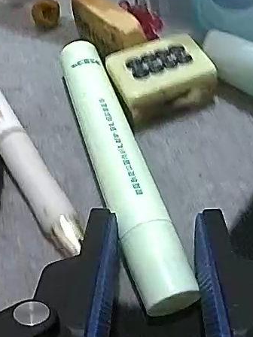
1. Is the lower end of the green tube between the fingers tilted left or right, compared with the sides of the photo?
right
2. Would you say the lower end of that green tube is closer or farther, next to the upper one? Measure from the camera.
closer
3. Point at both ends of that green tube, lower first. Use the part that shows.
(176,313) and (73,41)
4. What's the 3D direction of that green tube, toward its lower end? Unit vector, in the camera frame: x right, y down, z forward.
x=0.29, y=0.76, z=-0.58
